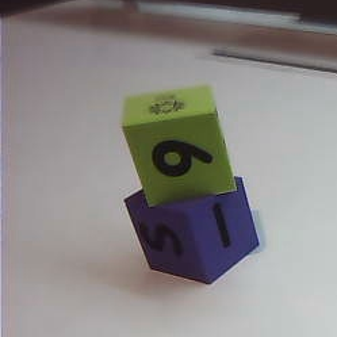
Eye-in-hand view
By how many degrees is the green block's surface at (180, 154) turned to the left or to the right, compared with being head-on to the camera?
Right by 3 deg.
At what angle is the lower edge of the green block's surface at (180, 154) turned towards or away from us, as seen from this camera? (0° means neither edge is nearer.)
Away by 23 deg.
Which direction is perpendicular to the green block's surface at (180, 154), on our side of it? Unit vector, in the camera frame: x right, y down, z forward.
[0.04, 0.41, -0.91]
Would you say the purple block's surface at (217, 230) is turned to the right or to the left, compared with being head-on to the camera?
Right.
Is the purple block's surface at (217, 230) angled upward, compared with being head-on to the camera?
No.
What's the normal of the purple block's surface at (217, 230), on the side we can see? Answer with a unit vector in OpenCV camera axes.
[0.66, 0.12, -0.75]
